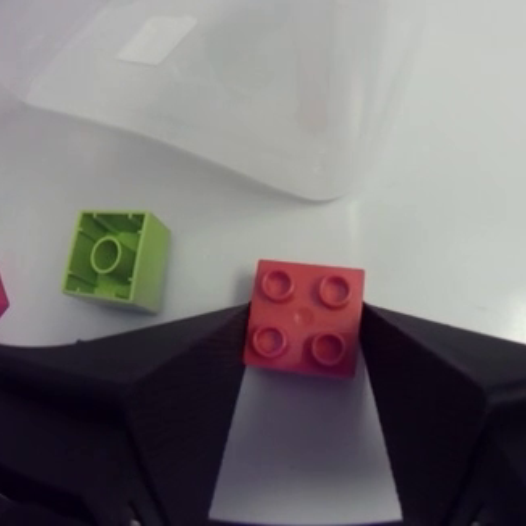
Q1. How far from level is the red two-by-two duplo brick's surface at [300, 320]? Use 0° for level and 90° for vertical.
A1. 5°.

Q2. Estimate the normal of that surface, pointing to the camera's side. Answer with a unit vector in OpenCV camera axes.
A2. [-0.17, -0.21, -0.96]

